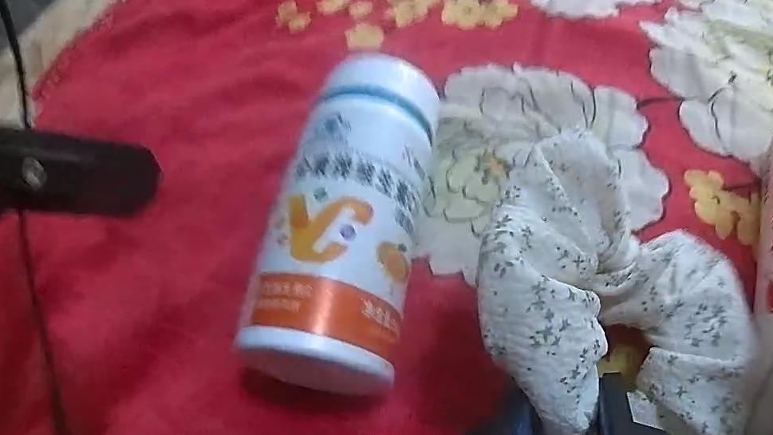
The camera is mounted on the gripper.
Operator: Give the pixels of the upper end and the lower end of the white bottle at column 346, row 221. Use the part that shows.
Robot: column 396, row 58 and column 314, row 388
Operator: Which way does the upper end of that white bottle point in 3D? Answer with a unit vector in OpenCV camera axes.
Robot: (0.18, -0.85, 0.49)
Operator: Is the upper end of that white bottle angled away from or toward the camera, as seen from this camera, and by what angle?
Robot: 31 degrees away from the camera
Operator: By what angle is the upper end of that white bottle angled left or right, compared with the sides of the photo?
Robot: 14 degrees right
